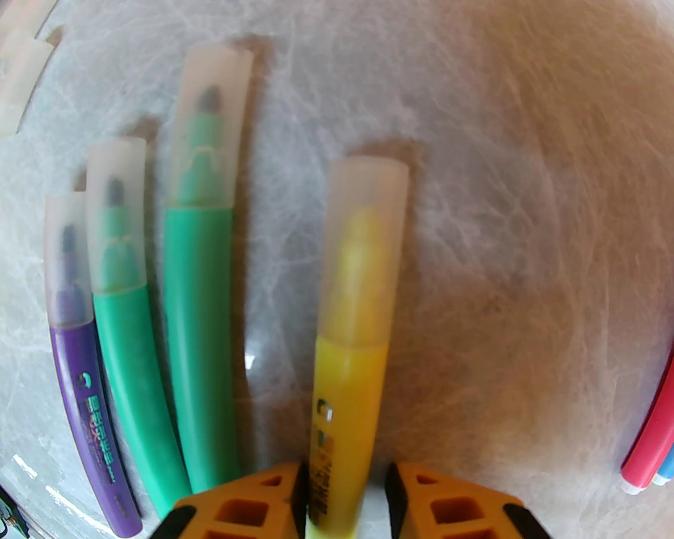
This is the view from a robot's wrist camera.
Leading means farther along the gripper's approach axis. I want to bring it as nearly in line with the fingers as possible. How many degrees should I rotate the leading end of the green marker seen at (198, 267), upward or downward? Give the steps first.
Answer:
Ends: upper (223, 46); lower (216, 491)
Axis, lower to upper (right, down, forward): x=0.05, y=-0.99, z=-0.09
Fingers: x=0.01, y=-0.41, z=0.91
Result: turn it downward by 71 degrees
